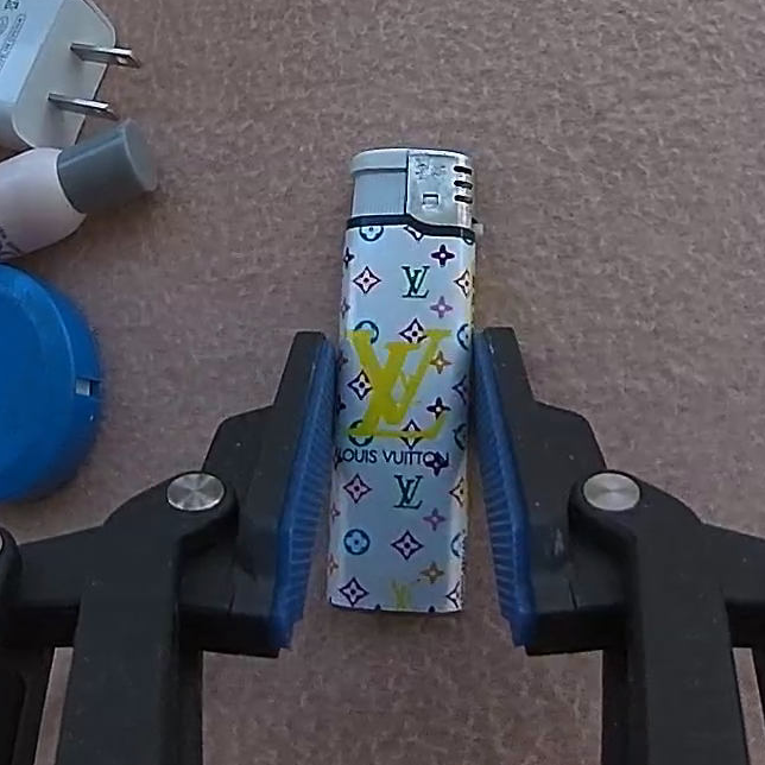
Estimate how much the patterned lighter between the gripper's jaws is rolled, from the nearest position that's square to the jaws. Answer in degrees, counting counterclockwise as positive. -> -2
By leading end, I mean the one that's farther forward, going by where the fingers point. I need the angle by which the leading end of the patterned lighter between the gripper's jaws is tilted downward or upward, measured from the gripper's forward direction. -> Upward by 57 deg.
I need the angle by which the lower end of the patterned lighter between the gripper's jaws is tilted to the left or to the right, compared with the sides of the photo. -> To the left by 2 deg.
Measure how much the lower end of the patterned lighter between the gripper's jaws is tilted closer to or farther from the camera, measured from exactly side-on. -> Closer to the camera by 1 deg.
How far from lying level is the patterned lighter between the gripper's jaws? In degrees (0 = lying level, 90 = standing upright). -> 4 deg.
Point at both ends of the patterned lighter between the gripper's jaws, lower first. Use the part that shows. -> (x=397, y=615) and (x=413, y=148)
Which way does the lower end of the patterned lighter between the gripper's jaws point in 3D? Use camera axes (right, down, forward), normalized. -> x=-0.04, y=1.00, z=-0.02
